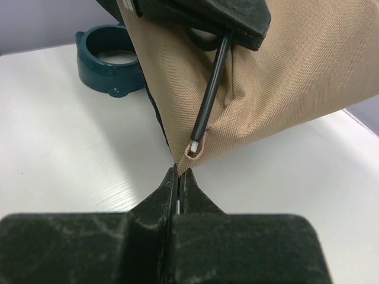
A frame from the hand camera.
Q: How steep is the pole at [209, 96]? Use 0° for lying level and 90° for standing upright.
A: 33°
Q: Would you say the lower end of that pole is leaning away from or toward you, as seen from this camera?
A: toward
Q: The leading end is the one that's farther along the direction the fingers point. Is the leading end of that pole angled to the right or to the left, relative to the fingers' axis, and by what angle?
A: right by 20°
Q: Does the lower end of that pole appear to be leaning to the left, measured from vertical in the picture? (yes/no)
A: yes
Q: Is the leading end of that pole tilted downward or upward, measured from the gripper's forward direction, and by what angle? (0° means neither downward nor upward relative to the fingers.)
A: up by 33°
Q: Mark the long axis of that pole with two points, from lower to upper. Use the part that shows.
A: [192, 152] and [227, 35]
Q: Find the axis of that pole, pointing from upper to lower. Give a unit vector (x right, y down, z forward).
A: x=-0.29, y=0.95, z=-0.12
